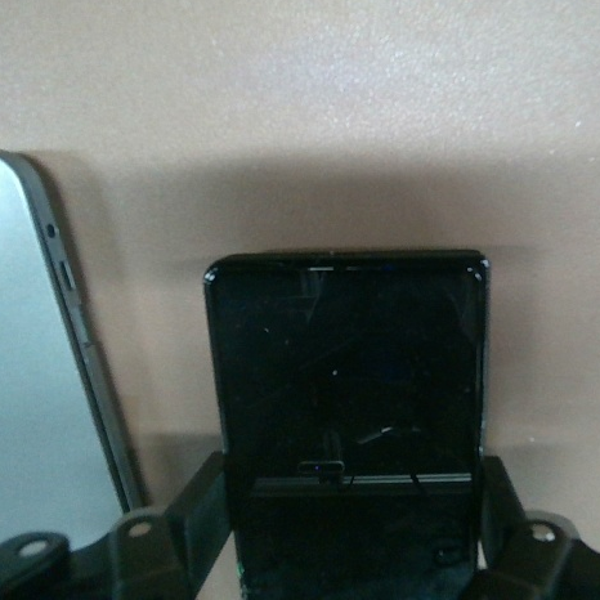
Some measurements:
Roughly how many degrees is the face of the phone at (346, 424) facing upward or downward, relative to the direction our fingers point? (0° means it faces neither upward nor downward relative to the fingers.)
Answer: 7 degrees down.
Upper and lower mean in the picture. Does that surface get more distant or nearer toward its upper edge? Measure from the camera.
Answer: Nearer.
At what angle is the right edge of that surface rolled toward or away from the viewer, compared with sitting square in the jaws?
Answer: 2 degrees toward.
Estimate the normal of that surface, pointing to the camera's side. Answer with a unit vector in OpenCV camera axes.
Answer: (-0.21, 0.25, -0.95)
